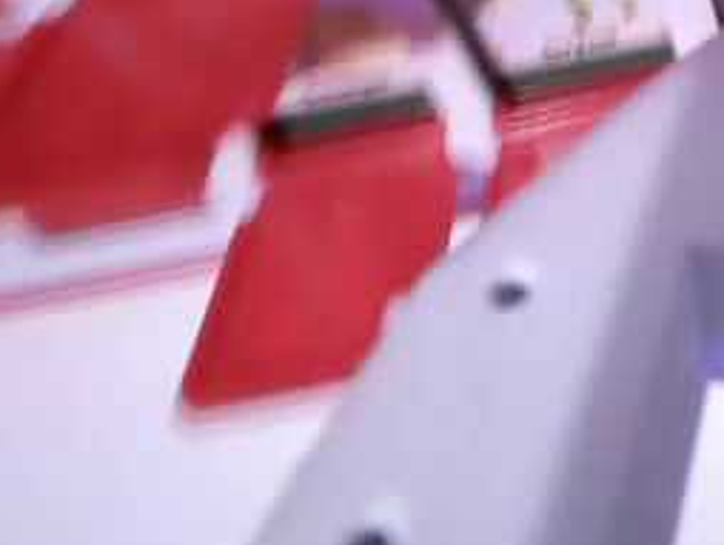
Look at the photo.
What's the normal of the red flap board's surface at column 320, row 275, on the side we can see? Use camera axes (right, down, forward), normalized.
(-0.34, -0.58, -0.74)
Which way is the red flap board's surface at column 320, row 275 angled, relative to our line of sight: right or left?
left
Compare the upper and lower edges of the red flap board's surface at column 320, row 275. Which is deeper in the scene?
upper
